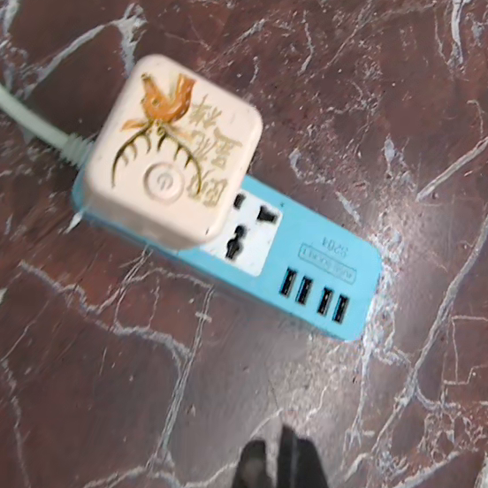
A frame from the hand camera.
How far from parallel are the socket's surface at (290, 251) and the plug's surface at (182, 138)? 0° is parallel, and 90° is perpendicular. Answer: 0°
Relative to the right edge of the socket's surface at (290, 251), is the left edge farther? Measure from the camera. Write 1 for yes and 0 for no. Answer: 0
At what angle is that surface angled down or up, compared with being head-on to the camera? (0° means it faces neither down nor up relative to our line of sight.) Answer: Up by 3°
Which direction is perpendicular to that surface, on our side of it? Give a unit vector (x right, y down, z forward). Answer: (0.29, -0.06, -0.95)
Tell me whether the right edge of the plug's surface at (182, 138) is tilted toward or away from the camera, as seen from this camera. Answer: Away
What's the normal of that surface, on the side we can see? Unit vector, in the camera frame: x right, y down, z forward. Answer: (0.30, -0.06, -0.95)
